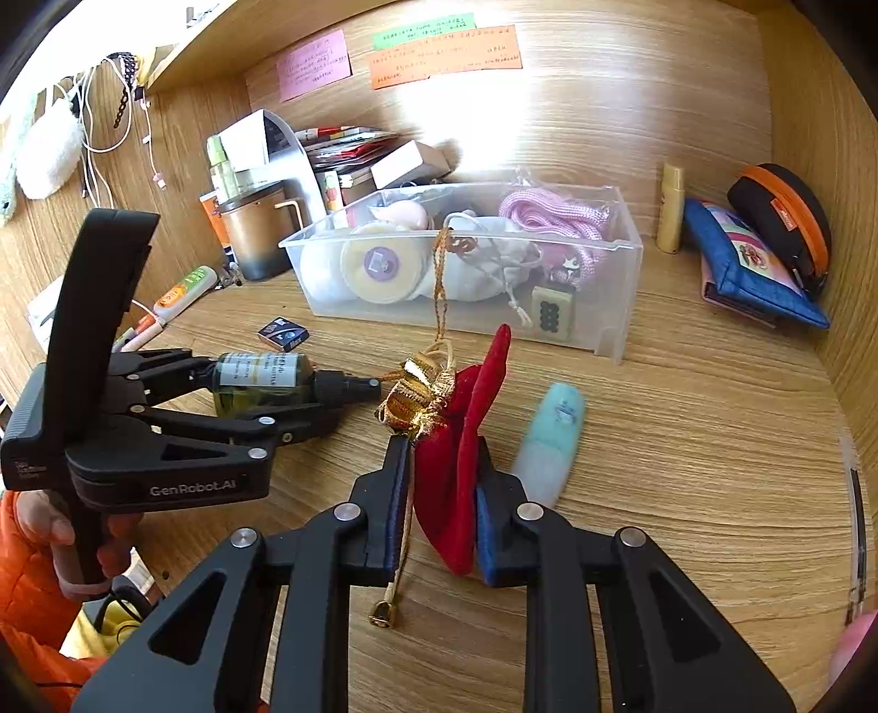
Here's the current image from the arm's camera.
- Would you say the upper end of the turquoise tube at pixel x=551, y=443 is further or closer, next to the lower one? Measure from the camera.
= further
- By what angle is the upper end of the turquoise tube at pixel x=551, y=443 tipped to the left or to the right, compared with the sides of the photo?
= right by 15°
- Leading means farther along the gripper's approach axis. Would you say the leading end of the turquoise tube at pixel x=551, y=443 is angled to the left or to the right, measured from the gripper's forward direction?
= right
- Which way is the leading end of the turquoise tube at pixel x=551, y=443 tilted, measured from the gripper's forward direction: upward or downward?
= up
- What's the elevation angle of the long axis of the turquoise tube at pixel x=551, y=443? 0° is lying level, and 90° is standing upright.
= 1°
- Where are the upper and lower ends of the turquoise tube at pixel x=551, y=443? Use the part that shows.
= x=567, y=383 and x=533, y=503
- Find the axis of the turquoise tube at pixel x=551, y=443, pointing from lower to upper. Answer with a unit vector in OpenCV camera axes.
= x=0.42, y=-0.59, z=0.69
